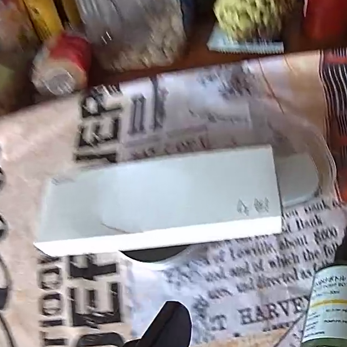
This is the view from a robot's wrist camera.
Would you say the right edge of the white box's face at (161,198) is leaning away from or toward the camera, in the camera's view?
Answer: toward
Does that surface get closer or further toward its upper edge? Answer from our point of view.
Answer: further
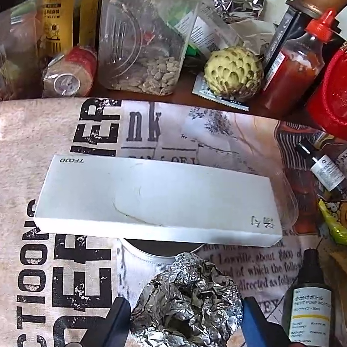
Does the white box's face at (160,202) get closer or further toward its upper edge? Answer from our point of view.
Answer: further
